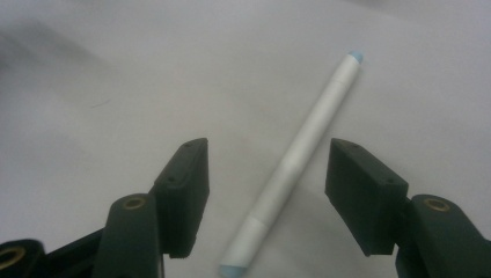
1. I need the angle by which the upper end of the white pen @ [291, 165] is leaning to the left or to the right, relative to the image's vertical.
To the right by 31°
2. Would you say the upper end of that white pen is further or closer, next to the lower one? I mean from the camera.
Further
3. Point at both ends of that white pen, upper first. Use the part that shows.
[359, 53] and [224, 277]
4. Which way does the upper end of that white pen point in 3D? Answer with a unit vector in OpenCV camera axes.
[0.54, -0.79, 0.29]
